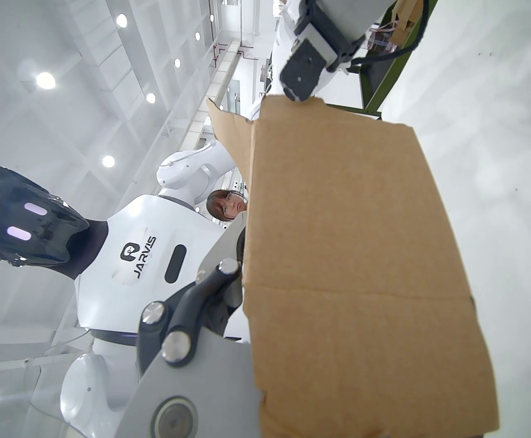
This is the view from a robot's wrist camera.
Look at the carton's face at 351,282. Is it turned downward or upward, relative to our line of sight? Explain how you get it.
Normal (right, down, forward): (0.01, -0.46, -0.89)
Result: up

